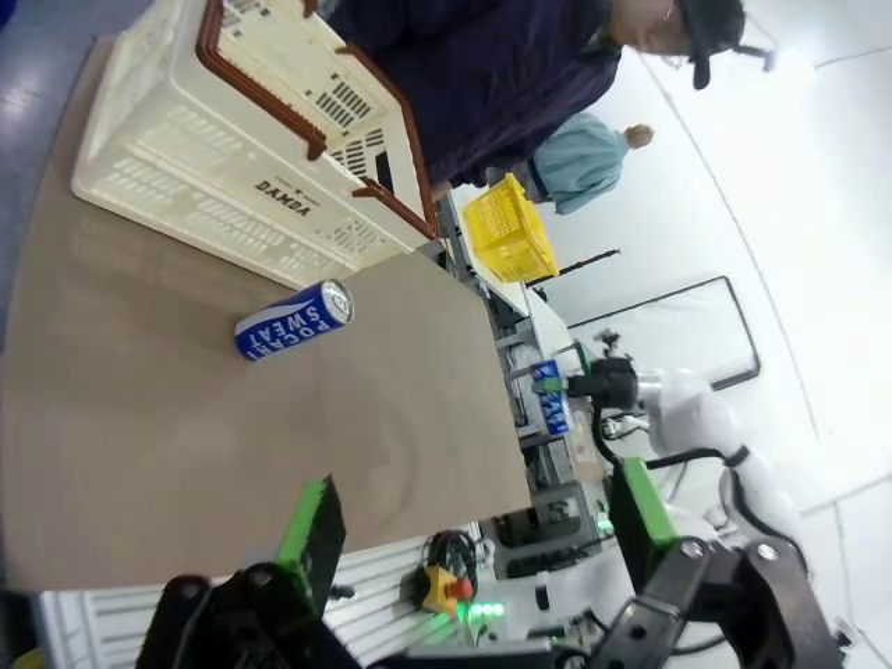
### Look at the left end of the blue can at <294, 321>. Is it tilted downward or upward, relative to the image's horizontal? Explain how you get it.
Ends: left <237, 347>; right <351, 296>
Result: downward

